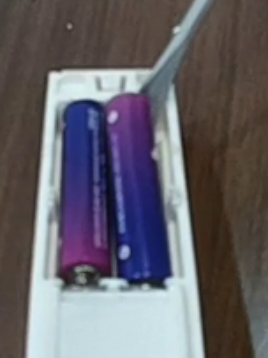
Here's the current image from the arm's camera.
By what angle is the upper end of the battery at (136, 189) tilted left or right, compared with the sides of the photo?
7 degrees left
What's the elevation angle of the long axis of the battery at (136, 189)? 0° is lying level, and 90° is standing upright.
2 degrees
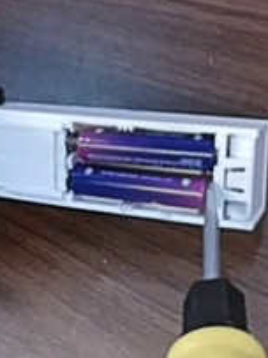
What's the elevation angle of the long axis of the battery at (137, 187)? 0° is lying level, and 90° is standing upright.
1 degree
